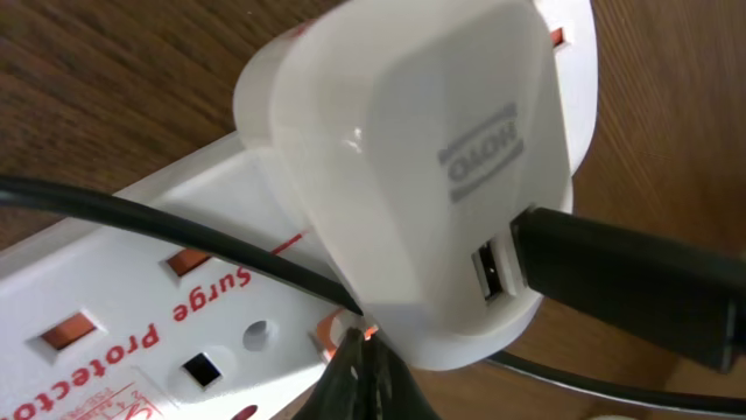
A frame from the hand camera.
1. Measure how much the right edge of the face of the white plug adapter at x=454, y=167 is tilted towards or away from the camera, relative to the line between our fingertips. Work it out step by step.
Normal (right, down, forward): x=0.50, y=0.26, z=-0.83
Line between the fingertips: x=1.00, y=0.01, z=0.00
Result: Away by 30°.
